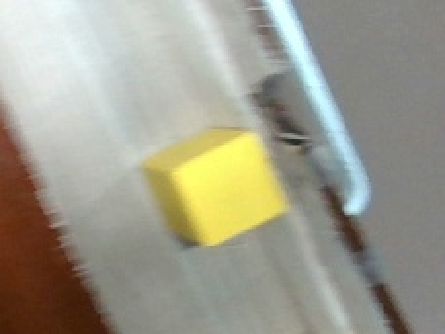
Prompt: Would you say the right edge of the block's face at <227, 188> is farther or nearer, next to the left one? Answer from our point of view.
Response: Farther.

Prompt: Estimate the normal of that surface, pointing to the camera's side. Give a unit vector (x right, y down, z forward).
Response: [0.42, 0.09, -0.90]

